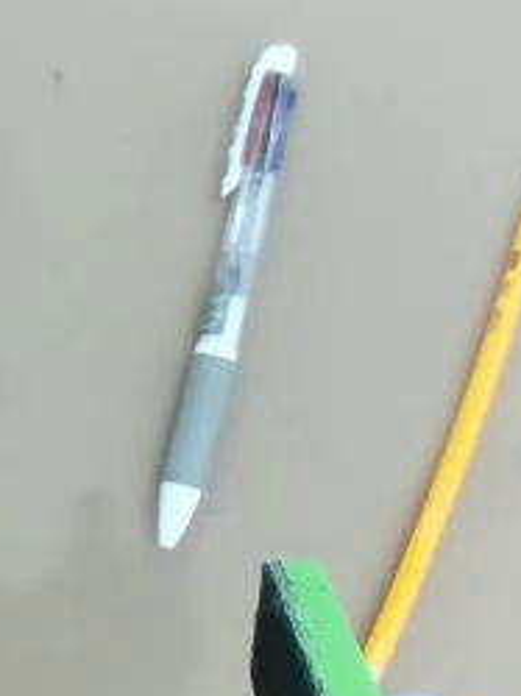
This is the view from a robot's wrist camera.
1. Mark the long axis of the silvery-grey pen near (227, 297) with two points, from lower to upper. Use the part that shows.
(167, 548) and (276, 43)
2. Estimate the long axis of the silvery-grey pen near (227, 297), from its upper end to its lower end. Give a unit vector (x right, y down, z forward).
x=-0.21, y=0.95, z=-0.24
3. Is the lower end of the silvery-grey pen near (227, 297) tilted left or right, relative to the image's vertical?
left
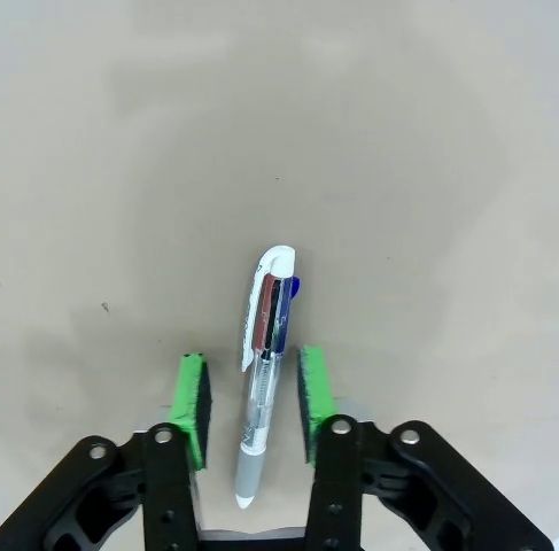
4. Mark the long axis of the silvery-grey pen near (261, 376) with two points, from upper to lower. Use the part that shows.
(276, 244) and (245, 508)
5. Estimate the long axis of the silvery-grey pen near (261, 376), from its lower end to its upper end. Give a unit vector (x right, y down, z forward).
x=0.10, y=-0.90, z=-0.43
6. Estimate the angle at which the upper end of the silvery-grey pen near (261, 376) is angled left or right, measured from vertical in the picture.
right by 7°
